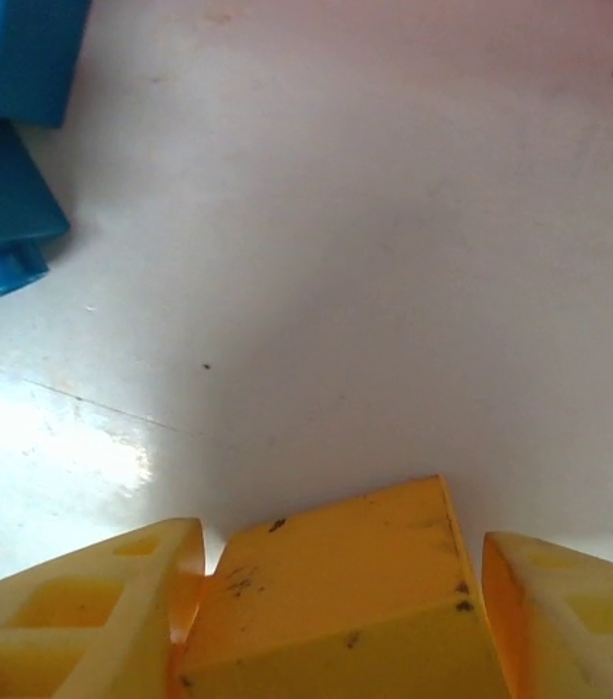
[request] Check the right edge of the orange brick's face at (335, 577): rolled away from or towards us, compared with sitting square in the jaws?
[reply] towards
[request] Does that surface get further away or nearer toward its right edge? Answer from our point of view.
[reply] nearer
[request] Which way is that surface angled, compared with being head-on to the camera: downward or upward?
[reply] up
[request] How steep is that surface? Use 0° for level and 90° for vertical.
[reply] 87 degrees
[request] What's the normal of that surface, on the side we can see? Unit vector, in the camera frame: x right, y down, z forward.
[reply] (-0.32, -0.93, -0.20)
